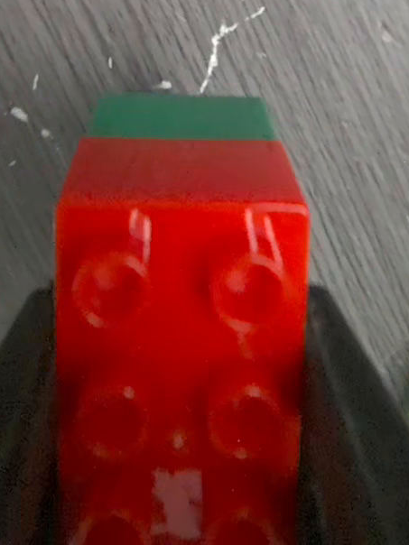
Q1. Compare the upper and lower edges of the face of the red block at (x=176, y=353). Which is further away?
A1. The lower edge

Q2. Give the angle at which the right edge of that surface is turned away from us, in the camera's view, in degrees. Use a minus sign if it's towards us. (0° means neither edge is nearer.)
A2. 1

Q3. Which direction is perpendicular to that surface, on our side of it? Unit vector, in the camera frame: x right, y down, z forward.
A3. (0.06, 0.44, -0.90)

